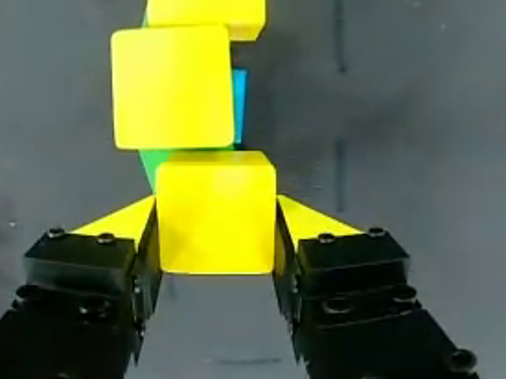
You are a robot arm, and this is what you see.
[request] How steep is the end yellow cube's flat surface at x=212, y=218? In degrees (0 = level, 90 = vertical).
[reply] 2°
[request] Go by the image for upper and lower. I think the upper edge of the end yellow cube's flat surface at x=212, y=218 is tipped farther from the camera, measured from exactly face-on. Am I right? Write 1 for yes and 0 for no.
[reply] 0
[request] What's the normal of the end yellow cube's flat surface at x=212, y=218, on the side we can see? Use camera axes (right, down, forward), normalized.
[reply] (0.03, 0.21, -0.98)
